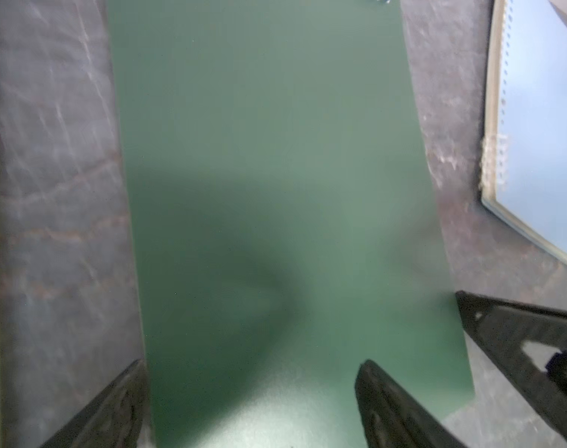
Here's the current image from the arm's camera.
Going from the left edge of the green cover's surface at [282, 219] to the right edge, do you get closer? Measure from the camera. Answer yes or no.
No
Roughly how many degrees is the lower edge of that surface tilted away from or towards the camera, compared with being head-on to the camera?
10° towards the camera
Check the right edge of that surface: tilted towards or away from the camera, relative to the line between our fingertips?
Away from the camera
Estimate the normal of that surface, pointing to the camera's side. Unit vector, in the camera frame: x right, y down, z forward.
(0.48, -0.14, -0.87)
